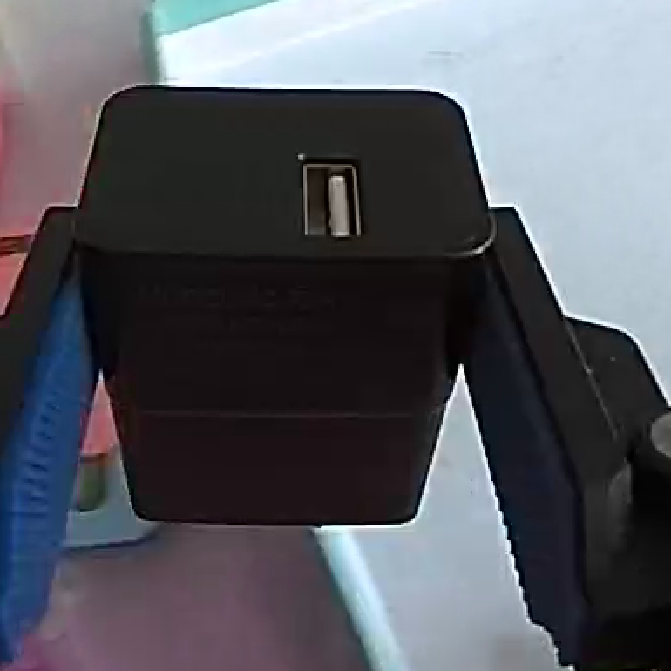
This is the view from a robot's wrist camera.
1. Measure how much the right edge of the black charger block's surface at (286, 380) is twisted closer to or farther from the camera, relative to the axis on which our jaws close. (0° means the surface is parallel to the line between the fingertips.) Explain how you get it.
Normal (right, down, forward): [0.04, 0.68, -0.73]
Line between the fingertips: [1.00, -0.01, 0.07]
Result: 1 deg closer to the camera
